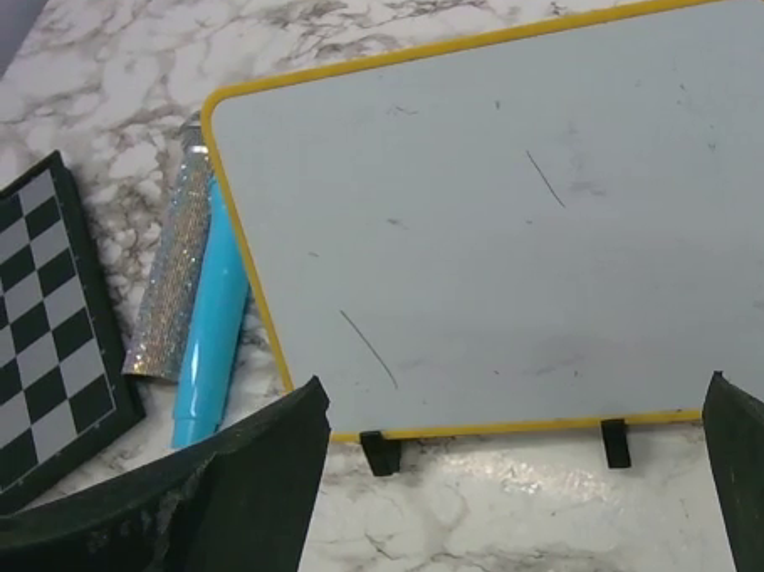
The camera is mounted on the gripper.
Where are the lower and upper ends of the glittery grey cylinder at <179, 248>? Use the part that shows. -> <153, 379> and <206, 117>
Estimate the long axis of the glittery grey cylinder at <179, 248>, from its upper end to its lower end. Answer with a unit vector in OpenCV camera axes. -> x=-0.09, y=0.93, z=-0.35
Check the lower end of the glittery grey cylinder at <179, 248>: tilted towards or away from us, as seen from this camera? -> Towards
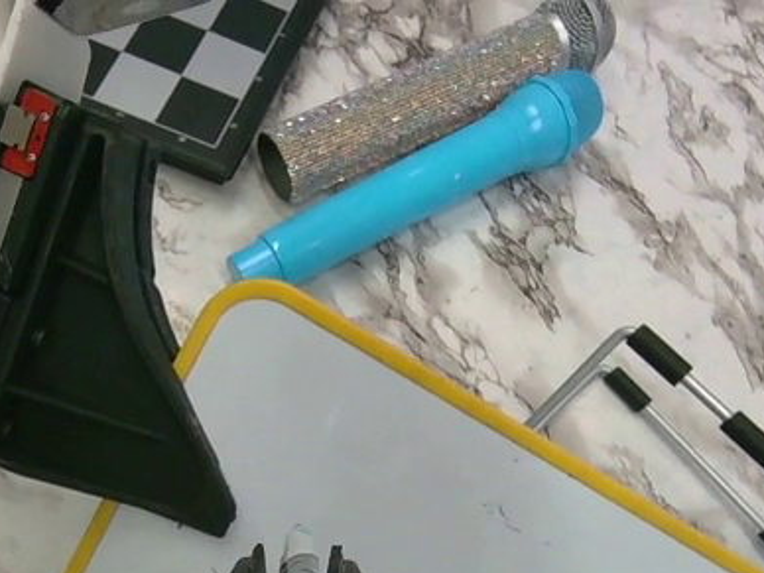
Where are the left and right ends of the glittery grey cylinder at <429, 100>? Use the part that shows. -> <267, 179> and <611, 12>
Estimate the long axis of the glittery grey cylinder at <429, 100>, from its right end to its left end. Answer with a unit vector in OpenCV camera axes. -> x=-0.82, y=0.43, z=-0.38
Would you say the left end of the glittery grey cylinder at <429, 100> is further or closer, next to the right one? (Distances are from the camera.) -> Closer
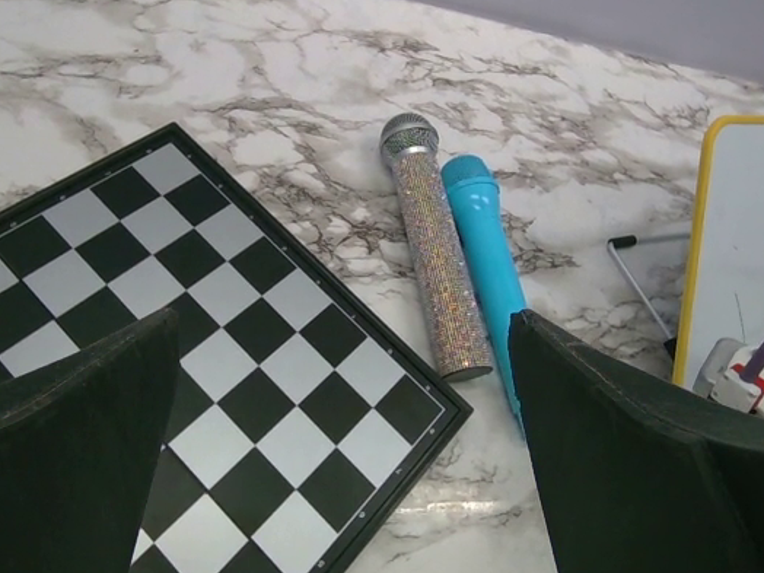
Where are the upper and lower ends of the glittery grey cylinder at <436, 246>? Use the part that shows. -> <400, 115> and <472, 378>
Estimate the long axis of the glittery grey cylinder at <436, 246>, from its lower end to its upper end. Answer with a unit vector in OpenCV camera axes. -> x=-0.20, y=-0.90, z=0.38
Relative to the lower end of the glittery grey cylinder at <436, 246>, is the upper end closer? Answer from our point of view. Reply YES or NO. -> NO
